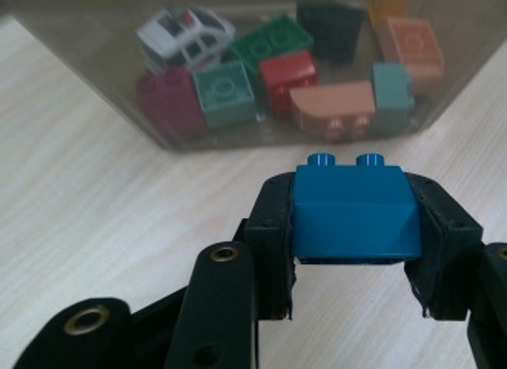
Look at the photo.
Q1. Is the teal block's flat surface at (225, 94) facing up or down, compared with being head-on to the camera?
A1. down

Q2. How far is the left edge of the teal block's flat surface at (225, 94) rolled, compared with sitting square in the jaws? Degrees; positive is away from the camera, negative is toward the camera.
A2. -5

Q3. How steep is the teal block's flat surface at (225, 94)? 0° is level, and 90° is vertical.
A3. 85 deg

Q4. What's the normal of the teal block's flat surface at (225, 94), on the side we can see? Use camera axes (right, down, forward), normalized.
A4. x=0.02, y=0.94, z=-0.33

